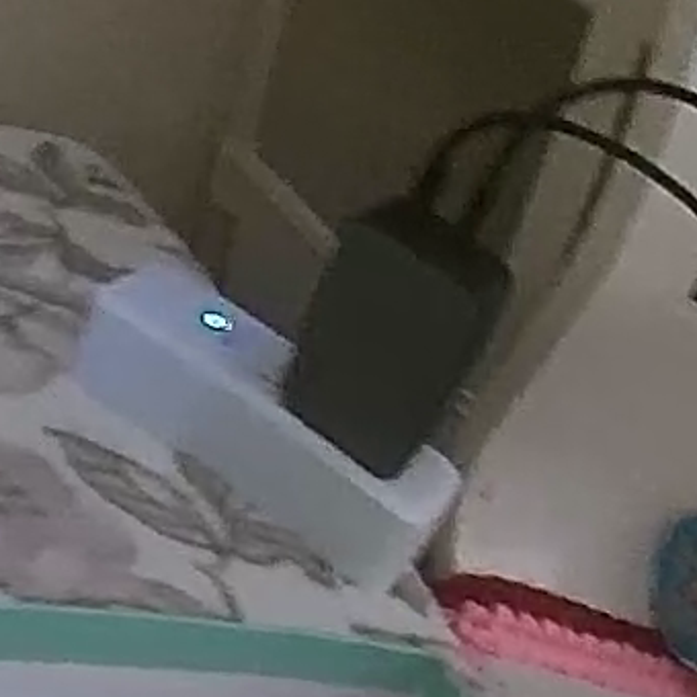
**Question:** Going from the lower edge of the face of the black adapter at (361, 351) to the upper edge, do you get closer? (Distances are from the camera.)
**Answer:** Yep

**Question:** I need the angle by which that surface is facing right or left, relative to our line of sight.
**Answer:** Left by 21 degrees

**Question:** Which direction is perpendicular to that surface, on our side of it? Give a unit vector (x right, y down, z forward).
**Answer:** [-0.34, 0.31, -0.89]

